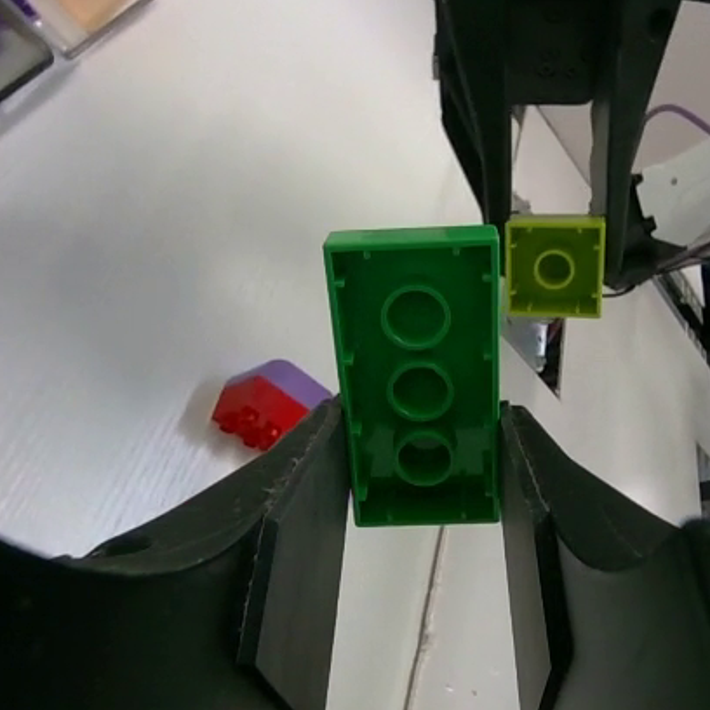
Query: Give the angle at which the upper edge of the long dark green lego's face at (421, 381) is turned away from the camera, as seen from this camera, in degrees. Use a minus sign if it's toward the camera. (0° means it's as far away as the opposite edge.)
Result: -25
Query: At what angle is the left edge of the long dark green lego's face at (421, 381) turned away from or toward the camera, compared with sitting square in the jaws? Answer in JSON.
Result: {"direction": "away", "degrees": 2}
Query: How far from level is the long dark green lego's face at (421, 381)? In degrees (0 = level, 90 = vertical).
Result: 68°
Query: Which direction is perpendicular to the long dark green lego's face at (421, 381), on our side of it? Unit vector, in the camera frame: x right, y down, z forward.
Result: (-0.16, 0.38, -0.91)
